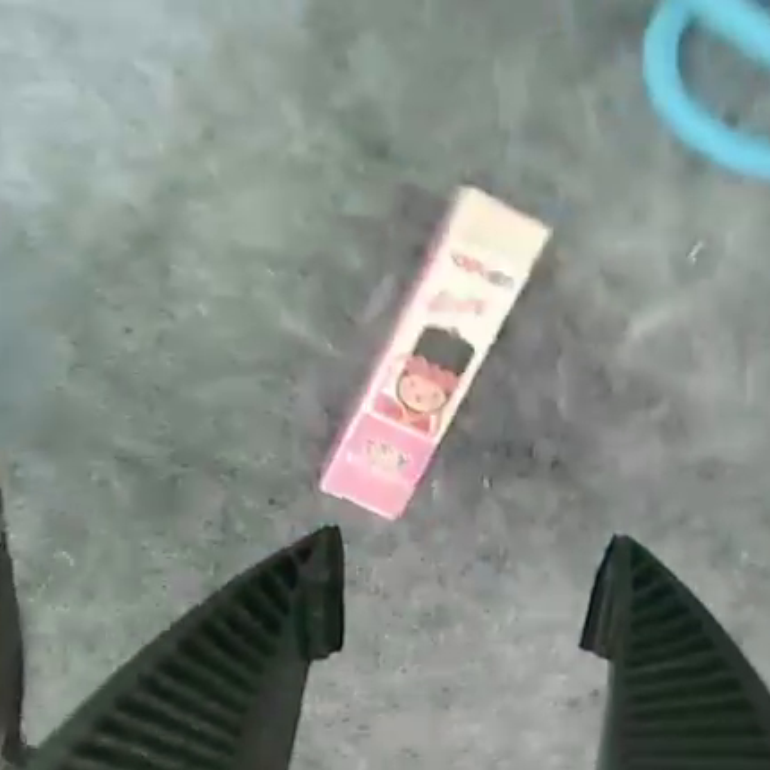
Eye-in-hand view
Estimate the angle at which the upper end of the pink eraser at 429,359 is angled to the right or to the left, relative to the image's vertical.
27 degrees right

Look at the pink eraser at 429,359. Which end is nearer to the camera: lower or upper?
upper

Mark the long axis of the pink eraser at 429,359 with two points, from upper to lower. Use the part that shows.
508,205 and 353,507

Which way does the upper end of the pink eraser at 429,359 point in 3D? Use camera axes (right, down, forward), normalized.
(0.43, -0.87, -0.25)

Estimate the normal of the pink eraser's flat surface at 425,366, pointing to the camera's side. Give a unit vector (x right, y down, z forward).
(-0.02, 0.26, -0.96)

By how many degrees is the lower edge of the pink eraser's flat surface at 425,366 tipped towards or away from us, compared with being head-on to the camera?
14 degrees away

